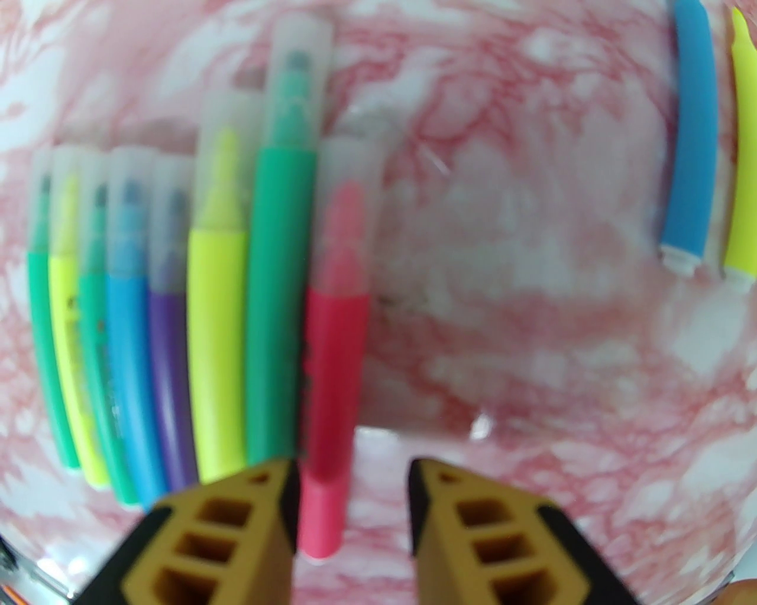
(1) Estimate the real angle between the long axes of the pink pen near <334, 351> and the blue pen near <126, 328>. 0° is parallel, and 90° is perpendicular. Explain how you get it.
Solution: Ends: upper <353, 136>; lower <319, 560>
Axis, lower to upper (right, down, forward): x=0.10, y=-0.98, z=-0.18
Other ends: upper <133, 146>; lower <154, 507>
Other axis, lower to upper: x=0.09, y=-0.98, z=-0.18
Result: 0°
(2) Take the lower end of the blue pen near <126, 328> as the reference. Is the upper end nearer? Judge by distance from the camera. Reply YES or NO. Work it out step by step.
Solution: Ends: upper <133, 146>; lower <154, 507>
Axis, lower to upper (right, down, forward): x=0.09, y=-0.98, z=-0.18
Result: YES
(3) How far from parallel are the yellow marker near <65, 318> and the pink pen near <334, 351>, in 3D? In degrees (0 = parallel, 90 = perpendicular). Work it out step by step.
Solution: Ends: upper <70, 146>; lower <99, 487>
Axis, lower to upper (right, down, forward): x=0.08, y=-0.98, z=-0.18
Other ends: upper <353, 136>; lower <319, 560>
Other axis, lower to upper: x=0.10, y=-0.98, z=-0.18
Result: 1°
